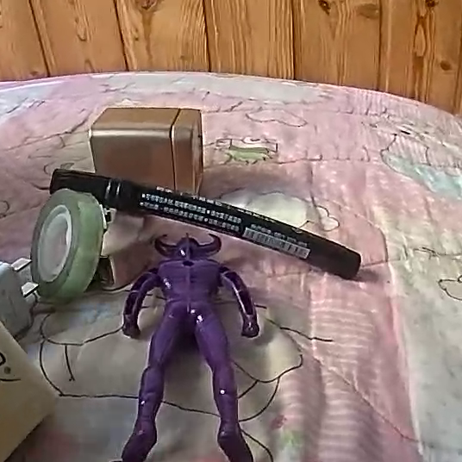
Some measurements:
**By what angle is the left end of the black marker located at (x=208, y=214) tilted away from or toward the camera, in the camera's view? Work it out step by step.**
Ends: left (x=50, y=181); right (x=359, y=269)
Axis, right to left (right, down, forward): x=-0.95, y=-0.27, z=-0.14
Result: Toward by 6 deg

